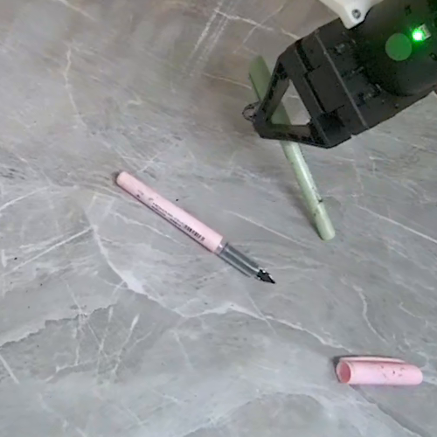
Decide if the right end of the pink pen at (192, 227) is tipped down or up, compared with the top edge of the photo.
down
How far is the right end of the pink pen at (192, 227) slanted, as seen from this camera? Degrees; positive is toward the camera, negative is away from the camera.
-4
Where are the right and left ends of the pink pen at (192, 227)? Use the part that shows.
(273, 283) and (117, 174)
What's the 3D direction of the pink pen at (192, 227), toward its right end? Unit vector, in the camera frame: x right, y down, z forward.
[0.83, 0.55, 0.09]
